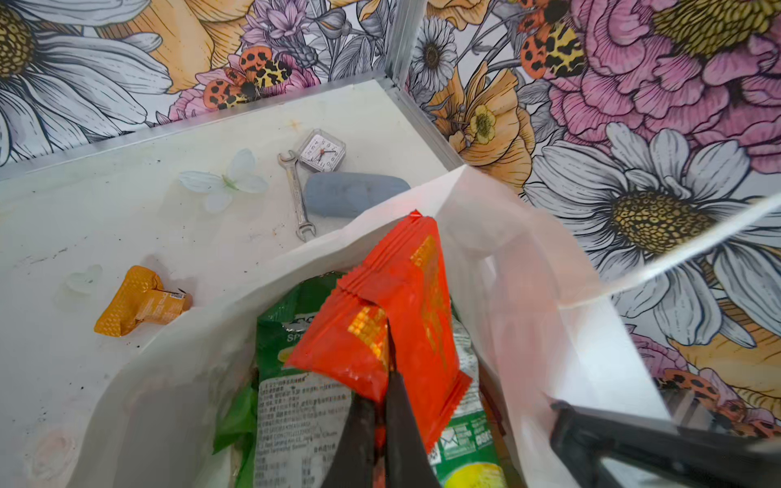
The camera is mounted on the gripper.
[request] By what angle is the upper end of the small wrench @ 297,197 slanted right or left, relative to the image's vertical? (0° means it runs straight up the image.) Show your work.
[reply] Ends: upper 286,151; lower 308,241
Result: left by 14 degrees
